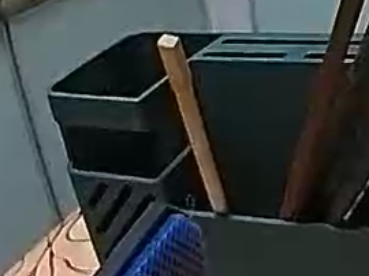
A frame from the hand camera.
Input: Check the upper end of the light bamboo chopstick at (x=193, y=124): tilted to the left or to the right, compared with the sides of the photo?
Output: left
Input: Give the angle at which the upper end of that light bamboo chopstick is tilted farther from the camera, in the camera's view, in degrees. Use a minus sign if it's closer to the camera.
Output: -49
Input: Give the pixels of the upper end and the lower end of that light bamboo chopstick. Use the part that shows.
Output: (x=167, y=33) and (x=223, y=214)
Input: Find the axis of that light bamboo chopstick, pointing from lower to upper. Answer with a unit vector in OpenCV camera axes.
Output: (-0.21, -0.63, -0.75)
